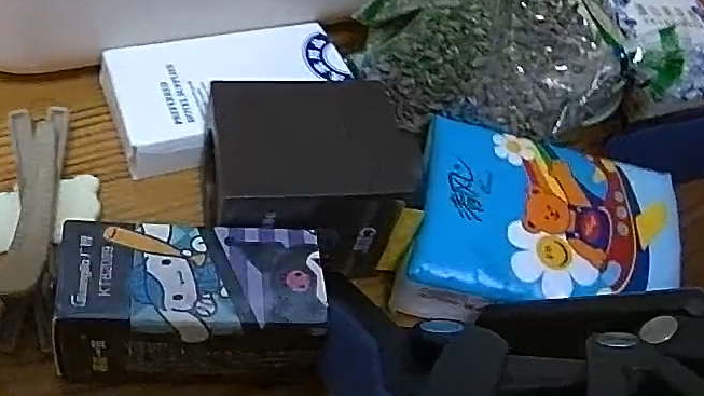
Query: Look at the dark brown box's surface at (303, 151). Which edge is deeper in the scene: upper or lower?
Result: The upper edge.
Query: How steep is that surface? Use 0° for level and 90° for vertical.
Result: 1°.
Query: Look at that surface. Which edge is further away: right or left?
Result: The right edge.
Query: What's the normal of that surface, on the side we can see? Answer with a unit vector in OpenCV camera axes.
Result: [0.20, -0.60, -0.77]
